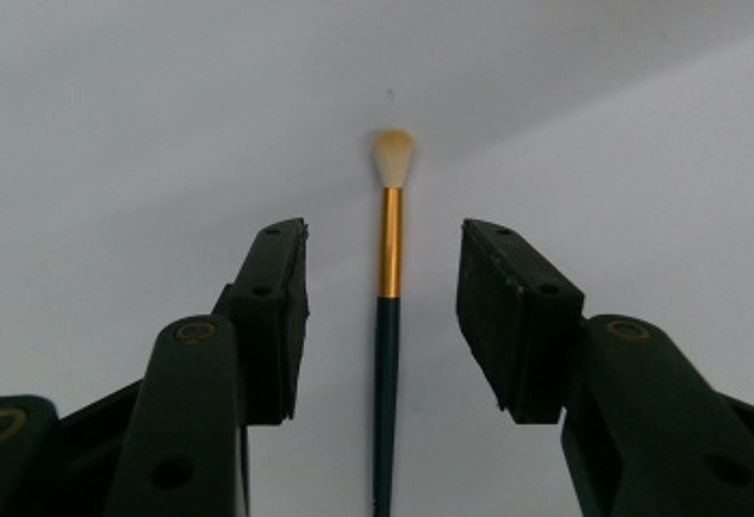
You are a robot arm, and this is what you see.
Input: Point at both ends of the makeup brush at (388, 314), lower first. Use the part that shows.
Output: (381, 516) and (395, 130)
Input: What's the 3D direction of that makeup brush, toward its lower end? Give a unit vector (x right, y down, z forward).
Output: x=-0.03, y=0.99, z=0.14
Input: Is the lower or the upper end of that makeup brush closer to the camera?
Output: upper
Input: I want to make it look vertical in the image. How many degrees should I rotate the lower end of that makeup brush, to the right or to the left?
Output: turn it 2 deg right
